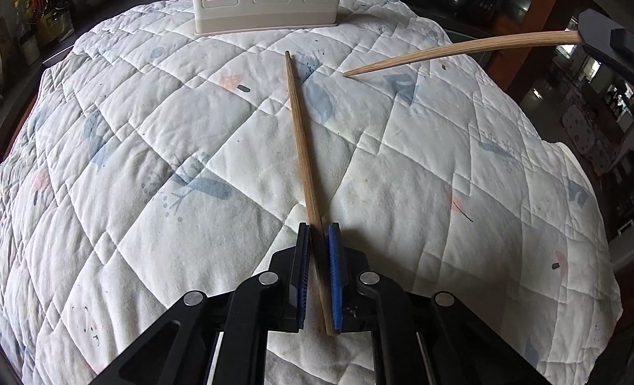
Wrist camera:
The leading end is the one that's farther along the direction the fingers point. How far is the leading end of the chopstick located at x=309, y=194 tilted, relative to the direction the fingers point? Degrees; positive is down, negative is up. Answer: -41
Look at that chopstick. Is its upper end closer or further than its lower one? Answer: further
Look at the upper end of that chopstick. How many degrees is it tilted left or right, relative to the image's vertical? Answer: left by 9°
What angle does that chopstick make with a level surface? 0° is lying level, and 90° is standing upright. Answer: 0°
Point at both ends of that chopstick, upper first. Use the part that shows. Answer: x=288, y=51 and x=334, y=335
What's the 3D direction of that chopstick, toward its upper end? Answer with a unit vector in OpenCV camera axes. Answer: (-0.16, -0.87, 0.47)
